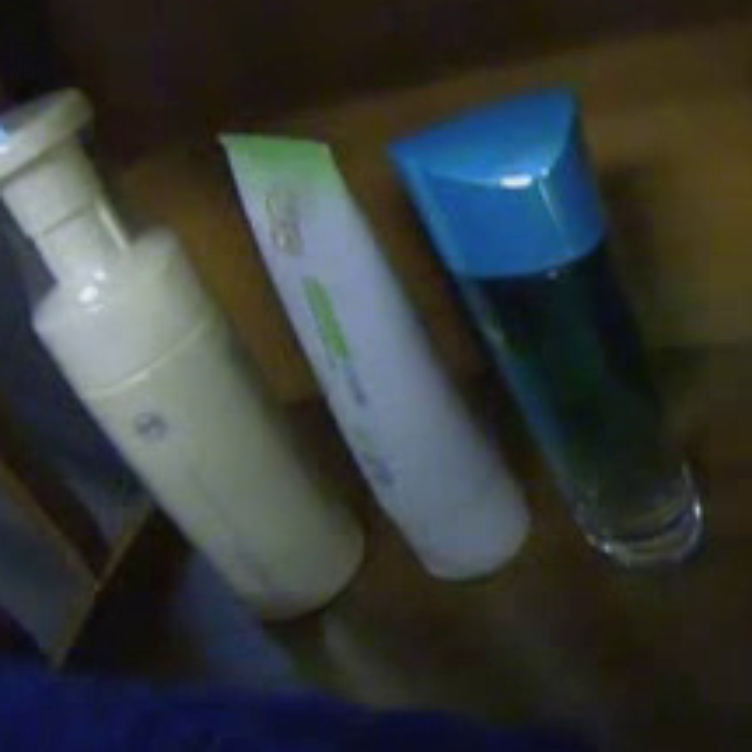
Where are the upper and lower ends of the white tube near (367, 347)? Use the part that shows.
(263, 118) and (495, 573)
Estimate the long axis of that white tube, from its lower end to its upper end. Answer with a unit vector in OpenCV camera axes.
x=-0.41, y=-0.80, z=-0.43
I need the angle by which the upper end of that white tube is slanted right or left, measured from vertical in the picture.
27° left
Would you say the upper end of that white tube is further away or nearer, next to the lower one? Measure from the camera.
nearer
